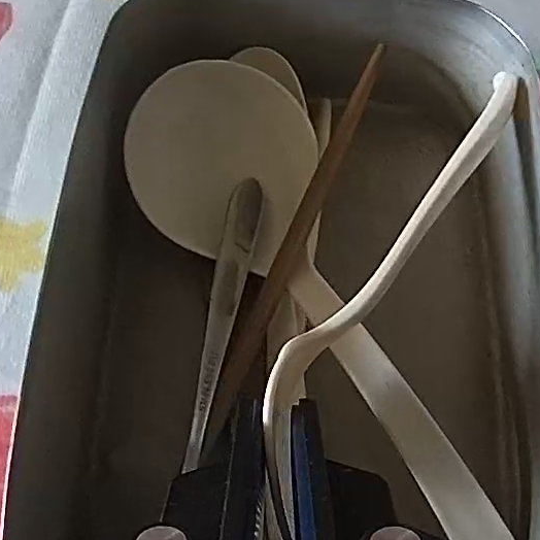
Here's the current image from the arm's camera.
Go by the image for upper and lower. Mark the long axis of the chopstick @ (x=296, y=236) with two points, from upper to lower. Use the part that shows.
(x=385, y=43) and (x=207, y=429)
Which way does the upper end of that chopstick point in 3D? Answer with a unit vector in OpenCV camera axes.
(0.41, -0.88, 0.26)
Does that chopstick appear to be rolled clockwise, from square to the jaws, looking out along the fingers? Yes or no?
Yes
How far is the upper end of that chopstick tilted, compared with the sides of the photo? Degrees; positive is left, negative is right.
-25
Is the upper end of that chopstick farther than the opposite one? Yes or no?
Yes
